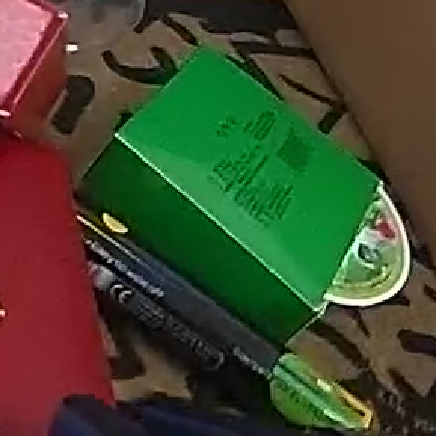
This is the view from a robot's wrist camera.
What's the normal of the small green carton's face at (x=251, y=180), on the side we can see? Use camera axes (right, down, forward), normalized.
(0.51, -0.61, -0.61)
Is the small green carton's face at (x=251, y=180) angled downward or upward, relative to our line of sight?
Upward
